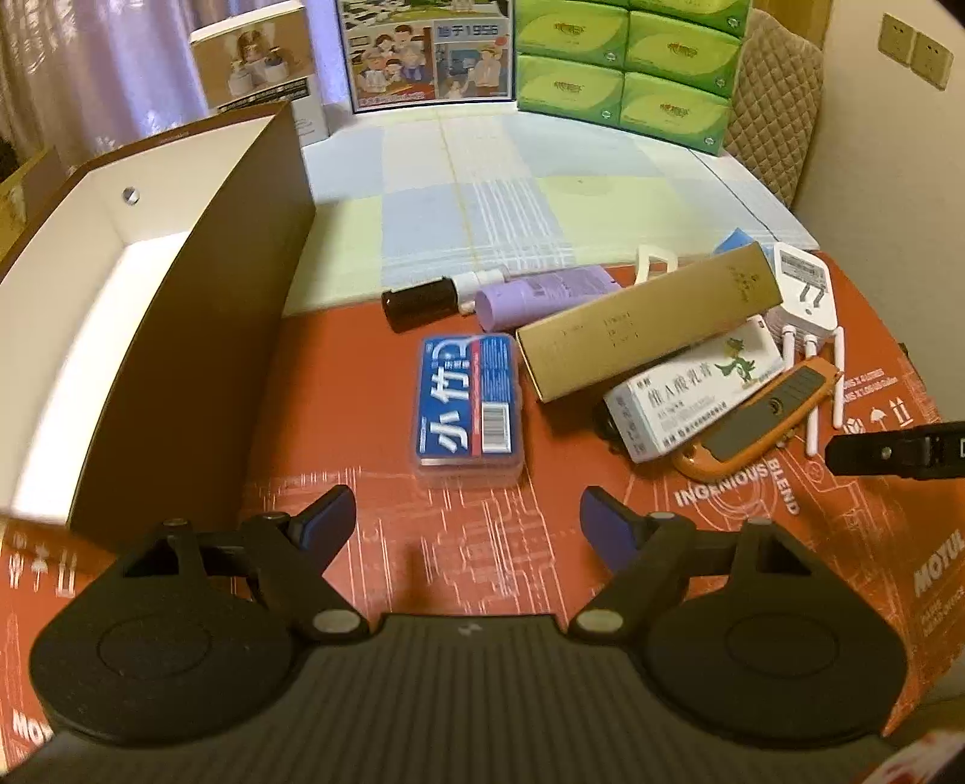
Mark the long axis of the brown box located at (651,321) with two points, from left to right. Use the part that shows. (528,370) and (772,272)
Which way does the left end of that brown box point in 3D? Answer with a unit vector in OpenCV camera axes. [-0.93, 0.37, 0.07]
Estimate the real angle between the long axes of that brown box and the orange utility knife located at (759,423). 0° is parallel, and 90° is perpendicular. 13 degrees.
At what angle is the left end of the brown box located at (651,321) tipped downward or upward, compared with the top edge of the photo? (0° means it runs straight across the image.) 22 degrees downward.
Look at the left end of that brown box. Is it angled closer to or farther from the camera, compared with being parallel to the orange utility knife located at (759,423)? Farther from the camera.
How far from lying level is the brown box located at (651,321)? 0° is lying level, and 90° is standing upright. 15 degrees.
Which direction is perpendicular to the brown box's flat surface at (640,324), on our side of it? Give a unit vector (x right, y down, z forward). [-0.10, -0.05, -0.99]
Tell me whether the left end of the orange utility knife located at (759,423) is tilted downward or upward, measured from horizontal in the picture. Downward.
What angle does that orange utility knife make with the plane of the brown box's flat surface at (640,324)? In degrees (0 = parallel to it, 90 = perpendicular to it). 11 degrees.
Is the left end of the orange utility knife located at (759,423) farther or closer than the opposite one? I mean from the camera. Closer.
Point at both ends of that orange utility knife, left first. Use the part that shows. (682,480) and (832,361)
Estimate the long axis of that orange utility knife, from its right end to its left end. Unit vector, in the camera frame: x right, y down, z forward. [-0.89, 0.44, -0.13]
